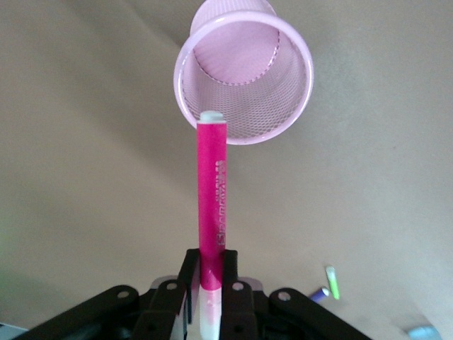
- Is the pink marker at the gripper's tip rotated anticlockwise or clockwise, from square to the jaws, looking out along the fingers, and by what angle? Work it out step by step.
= Ends: lower (209,339); upper (214,111)
Axis, upper to lower (right, down, forward): x=-0.03, y=0.96, z=0.29
Fingers: x=0.01, y=-0.08, z=1.00
Result: Clockwise by 3°
